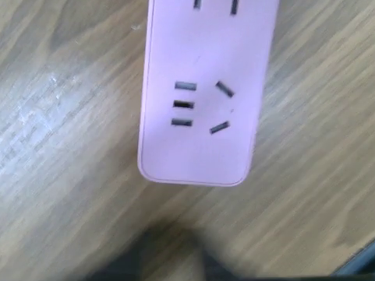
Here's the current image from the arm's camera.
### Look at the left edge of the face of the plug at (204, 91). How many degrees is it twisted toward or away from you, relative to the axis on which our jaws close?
8 degrees toward.

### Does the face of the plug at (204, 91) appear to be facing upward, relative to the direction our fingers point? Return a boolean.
True

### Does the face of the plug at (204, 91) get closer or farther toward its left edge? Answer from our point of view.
Closer.

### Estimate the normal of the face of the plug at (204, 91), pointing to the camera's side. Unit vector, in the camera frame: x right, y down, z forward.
x=0.15, y=0.20, z=-0.97

